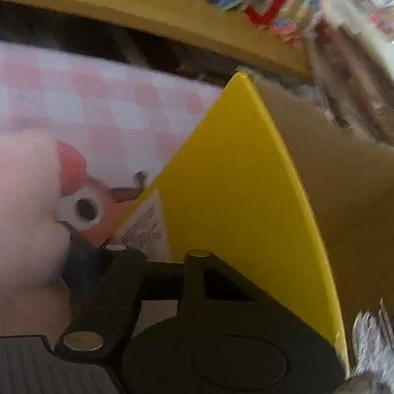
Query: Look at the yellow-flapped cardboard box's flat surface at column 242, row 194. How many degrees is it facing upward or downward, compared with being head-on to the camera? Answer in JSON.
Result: {"direction": "up", "degrees": 8}
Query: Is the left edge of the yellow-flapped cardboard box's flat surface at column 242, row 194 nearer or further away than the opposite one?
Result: Further away.
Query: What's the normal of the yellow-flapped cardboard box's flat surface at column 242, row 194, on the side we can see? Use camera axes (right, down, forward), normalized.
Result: x=-0.77, y=-0.10, z=-0.63
